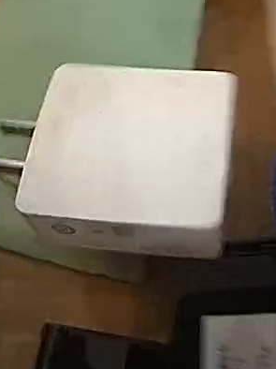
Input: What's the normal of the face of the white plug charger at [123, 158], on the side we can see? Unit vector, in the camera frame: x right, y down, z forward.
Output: (-0.11, -0.38, -0.92)
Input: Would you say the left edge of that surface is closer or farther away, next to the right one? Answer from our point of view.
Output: farther away
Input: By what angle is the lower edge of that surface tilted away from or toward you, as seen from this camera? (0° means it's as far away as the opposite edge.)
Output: toward by 25 degrees
